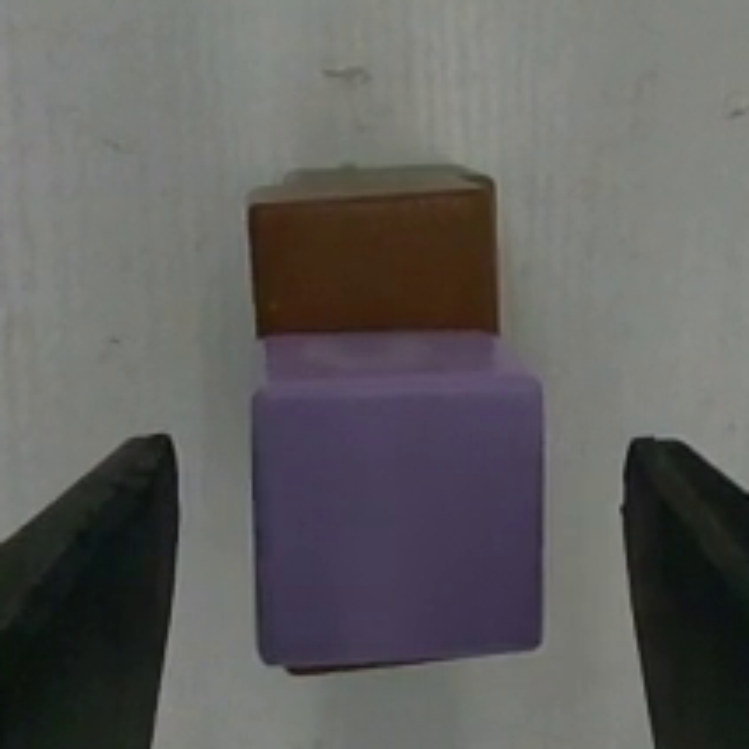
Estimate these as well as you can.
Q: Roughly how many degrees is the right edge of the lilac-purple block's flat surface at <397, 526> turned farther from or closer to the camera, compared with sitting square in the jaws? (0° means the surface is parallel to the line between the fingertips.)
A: farther by 8 degrees
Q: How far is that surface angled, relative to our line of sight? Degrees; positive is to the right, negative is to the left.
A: 7
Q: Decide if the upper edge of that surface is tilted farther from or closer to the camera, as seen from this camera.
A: closer
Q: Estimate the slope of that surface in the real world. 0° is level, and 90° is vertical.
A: 2 degrees
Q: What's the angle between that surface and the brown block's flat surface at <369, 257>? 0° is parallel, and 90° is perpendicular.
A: 2 degrees
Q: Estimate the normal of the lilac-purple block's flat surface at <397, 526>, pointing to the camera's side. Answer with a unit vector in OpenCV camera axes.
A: (0.11, 0.17, -0.98)
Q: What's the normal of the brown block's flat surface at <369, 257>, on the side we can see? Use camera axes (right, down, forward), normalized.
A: (0.07, 0.19, -0.98)
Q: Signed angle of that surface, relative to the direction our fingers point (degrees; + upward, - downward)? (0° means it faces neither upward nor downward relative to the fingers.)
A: 43
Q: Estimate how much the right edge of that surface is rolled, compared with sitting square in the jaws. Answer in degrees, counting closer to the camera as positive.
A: -6
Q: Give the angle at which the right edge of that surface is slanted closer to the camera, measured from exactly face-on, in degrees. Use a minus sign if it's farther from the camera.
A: -4
